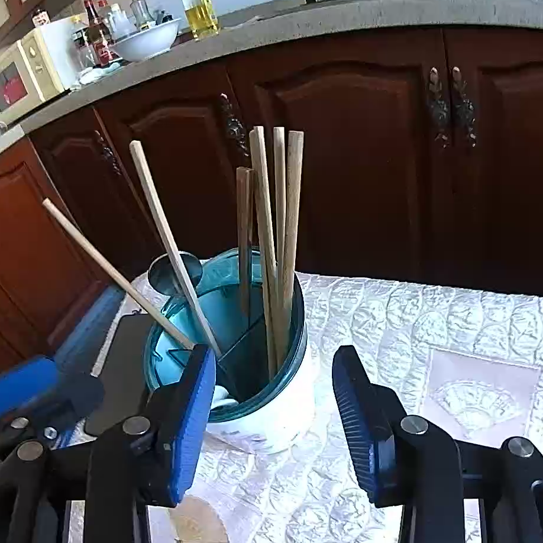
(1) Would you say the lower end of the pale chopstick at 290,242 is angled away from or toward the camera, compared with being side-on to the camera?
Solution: away
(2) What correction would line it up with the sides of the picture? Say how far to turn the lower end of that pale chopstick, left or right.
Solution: turn it right by 4 degrees
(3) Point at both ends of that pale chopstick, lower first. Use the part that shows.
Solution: 283,353 and 296,131
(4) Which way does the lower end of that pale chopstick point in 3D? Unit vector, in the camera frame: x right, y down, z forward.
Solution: [-0.04, 0.90, 0.44]
